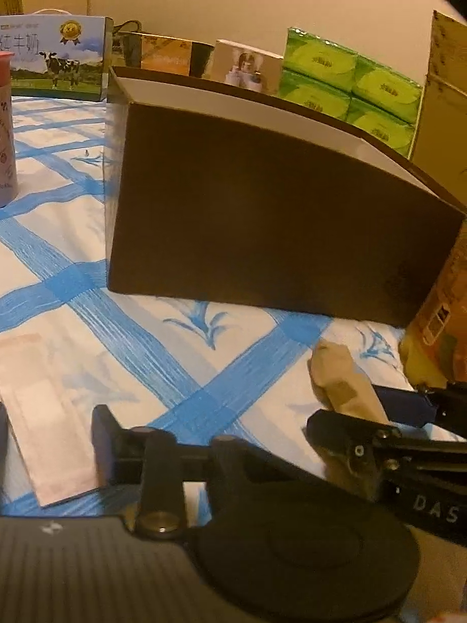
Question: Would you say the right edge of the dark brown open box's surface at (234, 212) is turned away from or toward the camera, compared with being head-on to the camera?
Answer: Away

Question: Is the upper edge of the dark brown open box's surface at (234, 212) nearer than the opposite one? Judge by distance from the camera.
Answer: Yes

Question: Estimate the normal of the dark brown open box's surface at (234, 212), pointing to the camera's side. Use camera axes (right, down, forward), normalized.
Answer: [0.23, 0.68, -0.70]

